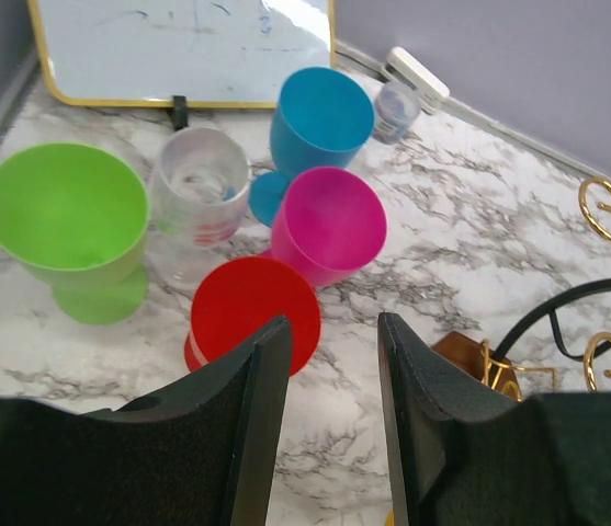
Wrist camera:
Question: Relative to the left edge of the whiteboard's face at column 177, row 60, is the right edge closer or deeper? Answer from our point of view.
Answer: deeper

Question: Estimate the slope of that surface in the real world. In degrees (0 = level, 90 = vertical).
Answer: 33 deg

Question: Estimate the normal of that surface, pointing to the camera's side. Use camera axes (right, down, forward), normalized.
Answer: x=0.40, y=0.23, z=-0.89

